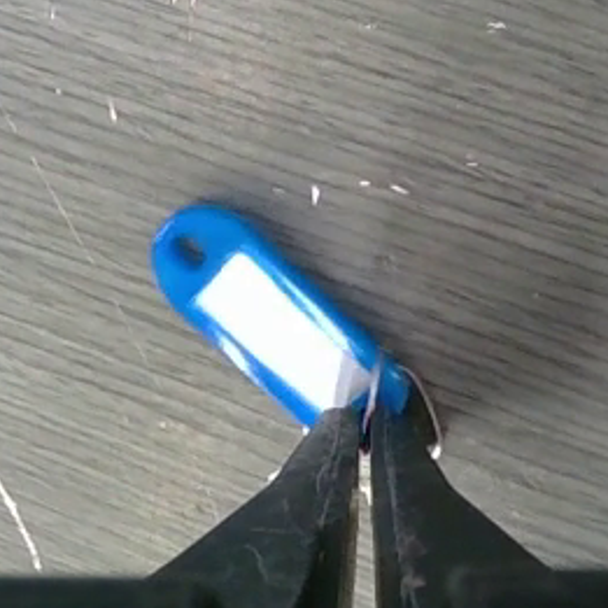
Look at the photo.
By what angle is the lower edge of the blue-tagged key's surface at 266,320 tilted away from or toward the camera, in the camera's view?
away from the camera by 28 degrees

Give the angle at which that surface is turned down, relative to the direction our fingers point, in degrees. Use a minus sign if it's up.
-23

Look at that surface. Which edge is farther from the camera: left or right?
the left edge

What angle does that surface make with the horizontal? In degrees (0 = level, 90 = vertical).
2 degrees

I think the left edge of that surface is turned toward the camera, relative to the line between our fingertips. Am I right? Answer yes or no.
no

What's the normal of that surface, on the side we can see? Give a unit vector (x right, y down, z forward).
x=-0.36, y=0.41, z=-0.84

